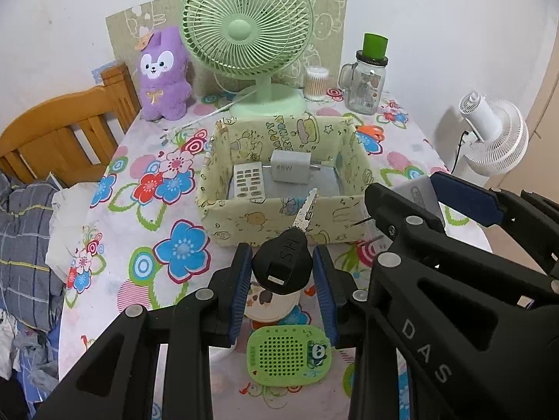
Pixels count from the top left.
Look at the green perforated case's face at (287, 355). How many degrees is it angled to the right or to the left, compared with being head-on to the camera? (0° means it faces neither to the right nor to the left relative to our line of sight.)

1° right

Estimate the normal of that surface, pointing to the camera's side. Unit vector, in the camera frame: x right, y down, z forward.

(-0.01, -0.56, -0.83)

